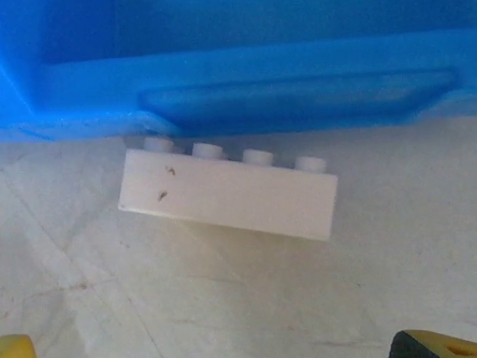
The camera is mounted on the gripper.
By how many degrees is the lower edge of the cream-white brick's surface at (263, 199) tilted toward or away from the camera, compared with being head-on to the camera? toward by 3°
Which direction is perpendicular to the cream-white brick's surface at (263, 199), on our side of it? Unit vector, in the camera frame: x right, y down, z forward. (-0.11, -0.09, -0.99)
